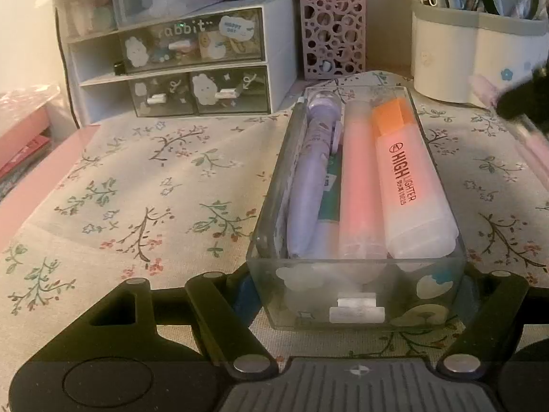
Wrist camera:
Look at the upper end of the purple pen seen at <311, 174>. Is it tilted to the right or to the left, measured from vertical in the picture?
right
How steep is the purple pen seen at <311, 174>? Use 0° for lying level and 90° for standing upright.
1°
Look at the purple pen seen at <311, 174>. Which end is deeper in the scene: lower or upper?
upper
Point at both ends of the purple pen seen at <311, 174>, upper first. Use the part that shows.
<329, 91> and <295, 257>
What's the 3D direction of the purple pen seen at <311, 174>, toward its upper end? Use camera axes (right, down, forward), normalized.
(0.20, -0.65, 0.73)
